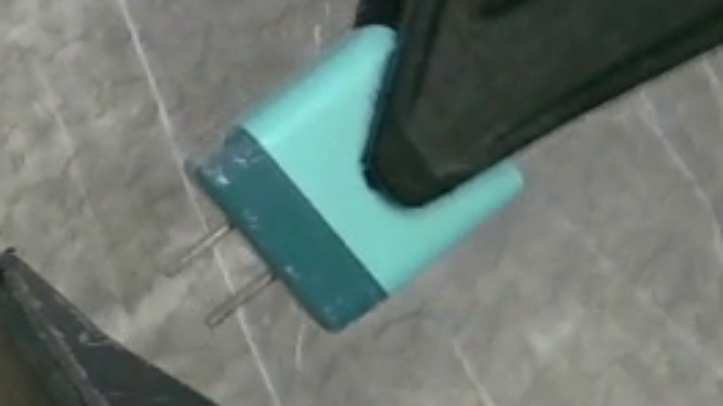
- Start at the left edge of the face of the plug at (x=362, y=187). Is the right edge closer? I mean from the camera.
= No.
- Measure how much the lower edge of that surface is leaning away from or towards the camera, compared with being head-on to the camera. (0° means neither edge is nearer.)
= 3 deg away from the camera.
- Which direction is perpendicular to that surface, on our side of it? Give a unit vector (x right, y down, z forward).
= (0.39, 0.05, -0.92)
